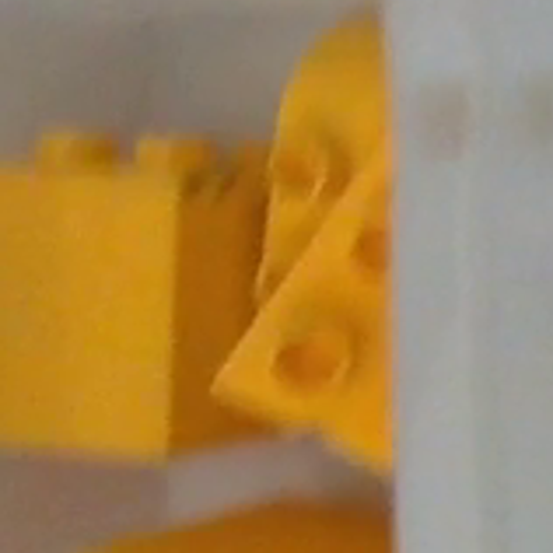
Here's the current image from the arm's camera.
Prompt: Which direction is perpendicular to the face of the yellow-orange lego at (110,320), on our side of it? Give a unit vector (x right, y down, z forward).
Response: [-0.60, 0.03, -0.80]

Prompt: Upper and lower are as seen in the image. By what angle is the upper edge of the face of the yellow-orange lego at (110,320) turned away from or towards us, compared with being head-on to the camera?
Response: Towards by 4 degrees.

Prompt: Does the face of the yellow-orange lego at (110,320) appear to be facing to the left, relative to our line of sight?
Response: Yes.

